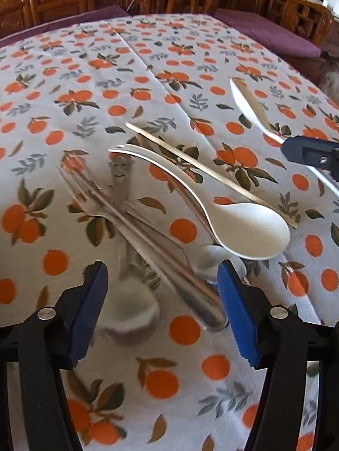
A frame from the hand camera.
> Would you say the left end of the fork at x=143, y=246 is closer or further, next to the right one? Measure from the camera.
Further
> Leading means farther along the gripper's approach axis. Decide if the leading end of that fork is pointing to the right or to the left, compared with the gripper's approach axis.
To the left
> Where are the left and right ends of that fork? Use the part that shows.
x=62, y=165 and x=230, y=321
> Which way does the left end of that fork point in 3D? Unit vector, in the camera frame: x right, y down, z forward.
[-0.73, -0.63, 0.25]
